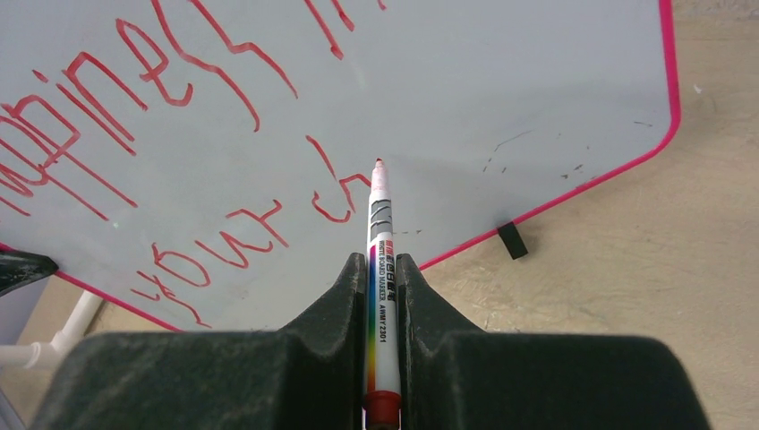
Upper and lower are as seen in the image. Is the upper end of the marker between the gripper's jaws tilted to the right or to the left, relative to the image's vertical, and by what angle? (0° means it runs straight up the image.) left by 1°
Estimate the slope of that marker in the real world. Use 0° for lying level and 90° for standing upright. 32°
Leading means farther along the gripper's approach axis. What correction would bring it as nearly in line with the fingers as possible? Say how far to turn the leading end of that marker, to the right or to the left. turn it right by 1°
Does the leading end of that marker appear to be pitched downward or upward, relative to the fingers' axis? down
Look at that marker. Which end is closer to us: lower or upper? lower
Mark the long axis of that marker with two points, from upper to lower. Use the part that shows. <379, 158> and <383, 429>
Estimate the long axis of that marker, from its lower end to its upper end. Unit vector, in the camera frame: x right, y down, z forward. x=-0.01, y=-0.51, z=0.86
